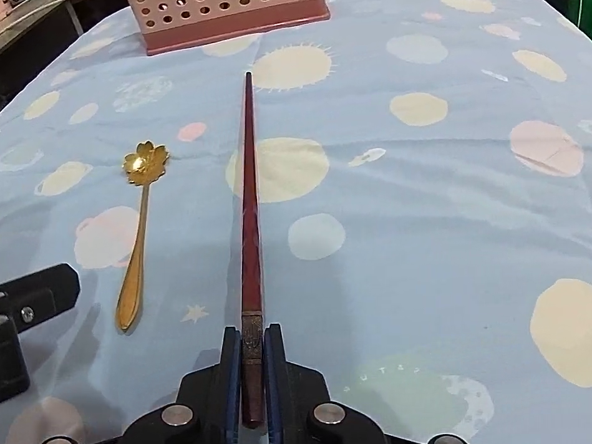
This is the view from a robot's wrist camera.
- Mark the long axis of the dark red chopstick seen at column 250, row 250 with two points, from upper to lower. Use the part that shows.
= column 248, row 72 and column 254, row 428
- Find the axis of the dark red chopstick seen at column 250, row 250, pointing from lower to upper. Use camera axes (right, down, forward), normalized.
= x=-0.09, y=-0.70, z=0.71
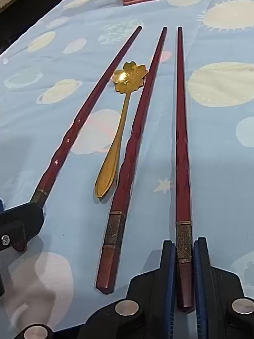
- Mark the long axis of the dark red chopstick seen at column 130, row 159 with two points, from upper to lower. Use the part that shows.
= column 165, row 27 and column 103, row 293
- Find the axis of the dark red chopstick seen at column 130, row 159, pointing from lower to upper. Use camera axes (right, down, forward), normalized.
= x=0.19, y=-0.80, z=0.57
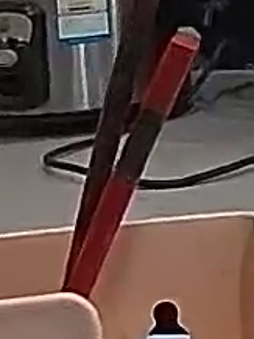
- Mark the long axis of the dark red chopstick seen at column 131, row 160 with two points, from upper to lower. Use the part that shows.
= column 192, row 29 and column 75, row 293
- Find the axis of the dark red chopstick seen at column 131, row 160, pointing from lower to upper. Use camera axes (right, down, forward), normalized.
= x=0.36, y=-0.87, z=-0.34
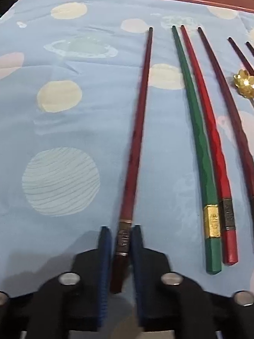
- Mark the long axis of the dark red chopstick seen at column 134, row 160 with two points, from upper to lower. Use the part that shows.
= column 150, row 27 and column 115, row 293
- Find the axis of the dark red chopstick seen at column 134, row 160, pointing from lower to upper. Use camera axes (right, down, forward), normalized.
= x=0.13, y=-0.89, z=0.45
